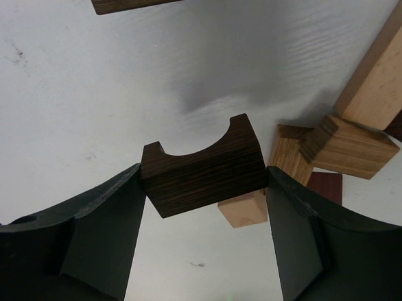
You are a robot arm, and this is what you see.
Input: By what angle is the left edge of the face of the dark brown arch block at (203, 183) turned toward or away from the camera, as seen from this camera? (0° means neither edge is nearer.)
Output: Toward the camera by 2°.
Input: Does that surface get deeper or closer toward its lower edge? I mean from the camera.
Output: Deeper.
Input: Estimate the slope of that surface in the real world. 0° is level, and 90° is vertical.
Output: 11°.
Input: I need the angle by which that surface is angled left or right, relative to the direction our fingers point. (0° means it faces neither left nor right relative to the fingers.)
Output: Right by 4°.
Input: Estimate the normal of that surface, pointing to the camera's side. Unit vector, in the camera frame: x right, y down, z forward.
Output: x=0.01, y=0.56, z=-0.83
